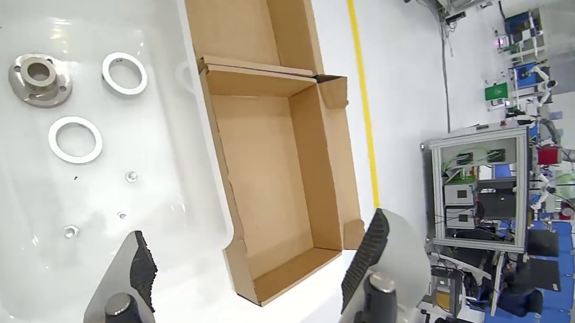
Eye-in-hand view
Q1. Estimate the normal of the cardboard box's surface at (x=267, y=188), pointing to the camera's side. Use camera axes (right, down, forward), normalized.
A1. [0.67, -0.17, -0.72]

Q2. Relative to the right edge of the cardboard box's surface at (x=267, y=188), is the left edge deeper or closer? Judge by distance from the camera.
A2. Closer.

